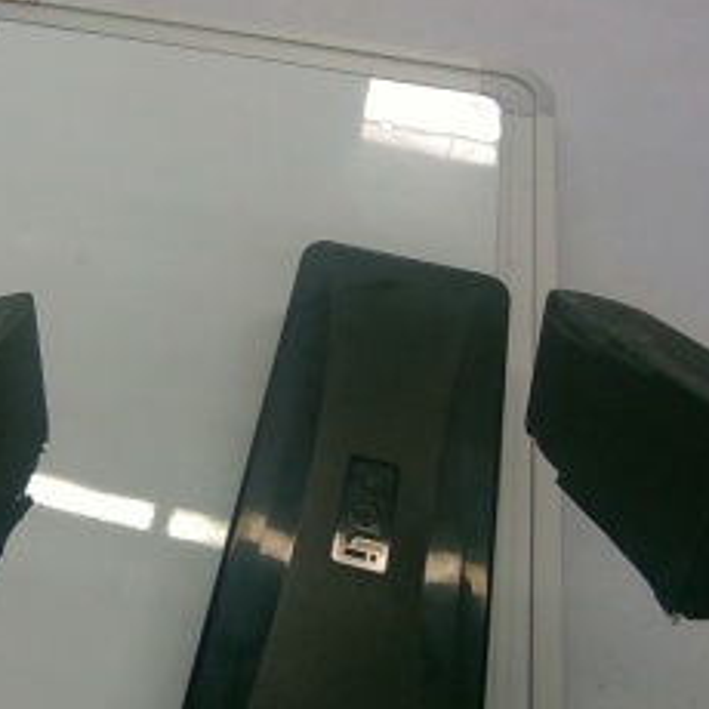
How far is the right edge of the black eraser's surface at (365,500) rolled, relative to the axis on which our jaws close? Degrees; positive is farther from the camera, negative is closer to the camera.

1

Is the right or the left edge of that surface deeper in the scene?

The right edge.

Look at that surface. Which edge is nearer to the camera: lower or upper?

The lower edge.

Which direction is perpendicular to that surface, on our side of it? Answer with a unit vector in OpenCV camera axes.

(0.17, -0.49, -0.85)

